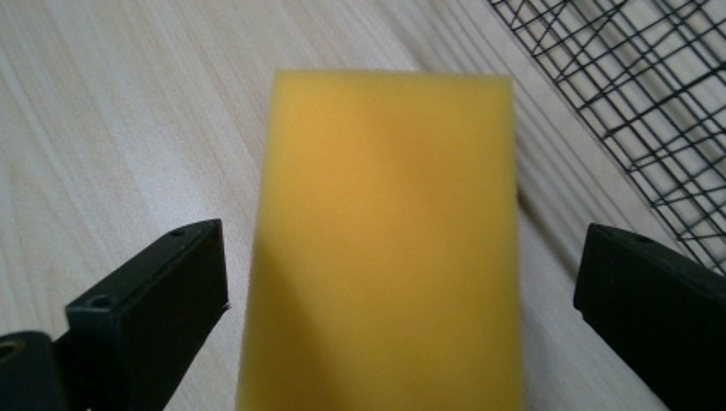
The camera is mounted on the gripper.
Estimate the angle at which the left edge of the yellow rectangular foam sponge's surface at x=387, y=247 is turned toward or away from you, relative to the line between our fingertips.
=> 2° away.
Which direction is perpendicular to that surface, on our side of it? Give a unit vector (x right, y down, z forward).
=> (-0.03, -0.21, -0.98)
